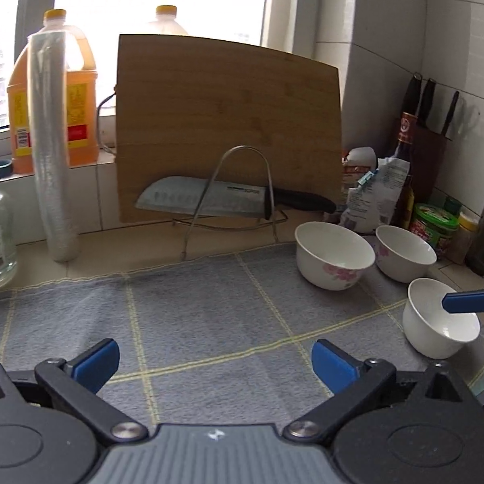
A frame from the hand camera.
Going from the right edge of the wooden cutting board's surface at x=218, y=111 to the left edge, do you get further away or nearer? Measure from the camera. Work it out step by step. Normal (right, down, forward): (0.44, 0.21, -0.87)
Result: Nearer
